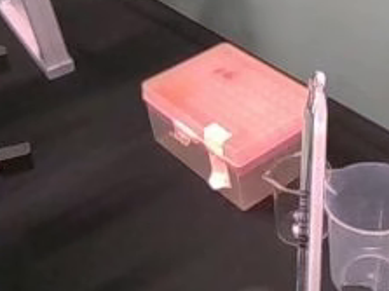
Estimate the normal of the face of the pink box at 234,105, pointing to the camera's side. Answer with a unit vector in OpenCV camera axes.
(-0.14, -0.75, -0.65)
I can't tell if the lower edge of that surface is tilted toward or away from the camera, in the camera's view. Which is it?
Toward
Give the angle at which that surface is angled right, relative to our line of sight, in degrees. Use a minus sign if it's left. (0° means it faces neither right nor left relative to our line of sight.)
-10
